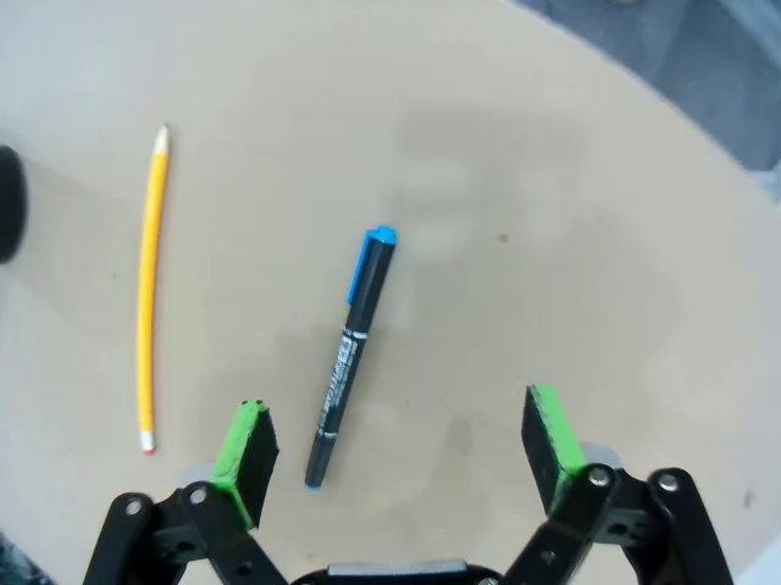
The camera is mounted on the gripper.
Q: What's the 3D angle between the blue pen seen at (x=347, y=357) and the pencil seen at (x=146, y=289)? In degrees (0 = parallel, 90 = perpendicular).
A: 5 degrees
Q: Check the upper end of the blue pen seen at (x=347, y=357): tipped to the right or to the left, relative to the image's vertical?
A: right
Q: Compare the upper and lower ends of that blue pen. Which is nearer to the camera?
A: upper
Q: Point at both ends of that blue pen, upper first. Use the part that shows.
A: (x=385, y=227) and (x=311, y=488)
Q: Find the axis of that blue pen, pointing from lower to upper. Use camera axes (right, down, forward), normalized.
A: [0.28, -0.94, -0.20]
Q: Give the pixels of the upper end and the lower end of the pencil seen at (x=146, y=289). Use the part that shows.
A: (x=166, y=125) and (x=148, y=454)
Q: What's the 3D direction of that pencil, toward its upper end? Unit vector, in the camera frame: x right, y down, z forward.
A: [0.20, -0.96, -0.22]
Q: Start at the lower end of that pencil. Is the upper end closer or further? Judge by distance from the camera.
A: closer
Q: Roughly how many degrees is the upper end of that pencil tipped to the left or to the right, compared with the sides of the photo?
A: right by 3 degrees
